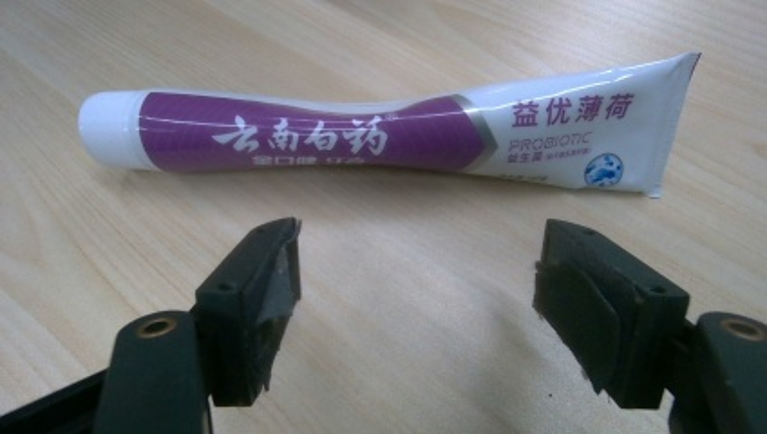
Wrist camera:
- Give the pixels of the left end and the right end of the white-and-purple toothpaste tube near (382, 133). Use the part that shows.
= (80, 134) and (685, 133)
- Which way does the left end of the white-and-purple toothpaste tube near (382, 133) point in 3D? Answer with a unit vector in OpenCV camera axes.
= (-1.00, -0.01, 0.02)
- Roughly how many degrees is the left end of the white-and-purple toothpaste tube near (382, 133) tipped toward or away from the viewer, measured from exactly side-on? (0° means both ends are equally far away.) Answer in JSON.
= {"direction": "away", "degrees": 2}
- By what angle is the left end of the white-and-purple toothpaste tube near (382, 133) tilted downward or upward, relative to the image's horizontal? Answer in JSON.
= {"direction": "none", "degrees": 0}
